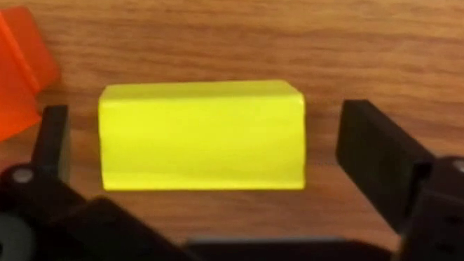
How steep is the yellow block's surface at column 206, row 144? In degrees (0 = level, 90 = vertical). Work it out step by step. Normal (right, down, forward): x=0.07, y=0.27, z=-0.96
Up: x=0.07, y=0.26, z=-0.96
Result: 1°
